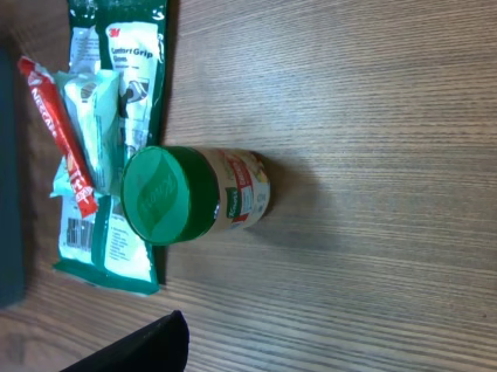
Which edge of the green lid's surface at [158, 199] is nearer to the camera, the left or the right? The right edge
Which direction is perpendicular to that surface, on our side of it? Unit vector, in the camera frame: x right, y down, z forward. [-0.65, 0.05, -0.76]
